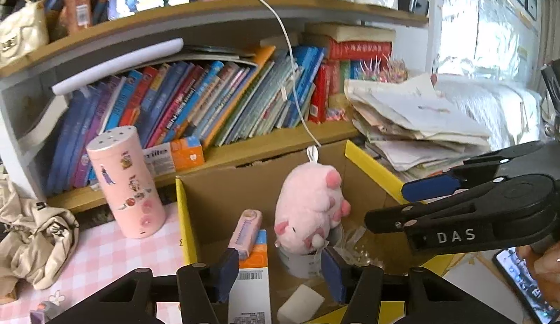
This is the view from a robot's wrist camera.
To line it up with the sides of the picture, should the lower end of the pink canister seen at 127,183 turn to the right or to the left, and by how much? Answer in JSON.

{"turn": "left", "degrees": 20}

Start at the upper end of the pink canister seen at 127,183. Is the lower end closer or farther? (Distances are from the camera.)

farther

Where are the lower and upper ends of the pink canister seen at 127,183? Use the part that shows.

148,236 and 110,129

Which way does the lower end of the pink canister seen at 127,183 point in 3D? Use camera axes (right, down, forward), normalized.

(0.03, 0.89, 0.46)

